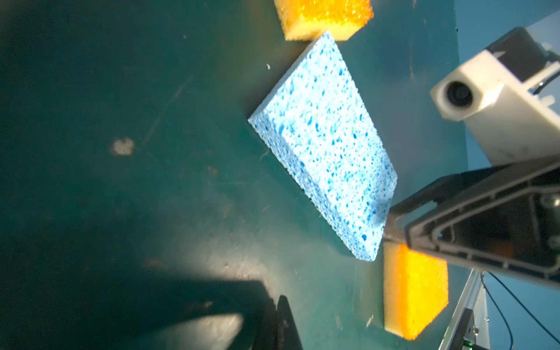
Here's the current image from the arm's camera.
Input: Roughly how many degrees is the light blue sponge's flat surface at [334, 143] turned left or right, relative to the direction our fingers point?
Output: Right by 38 deg.
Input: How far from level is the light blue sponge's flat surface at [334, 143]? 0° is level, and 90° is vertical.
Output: 2 deg.
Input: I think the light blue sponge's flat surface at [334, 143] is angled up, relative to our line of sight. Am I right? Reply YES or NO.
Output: YES
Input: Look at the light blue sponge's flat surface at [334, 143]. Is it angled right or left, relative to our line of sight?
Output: Right.
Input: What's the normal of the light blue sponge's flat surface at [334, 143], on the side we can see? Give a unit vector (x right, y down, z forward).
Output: x=0.60, y=-0.08, z=-0.80
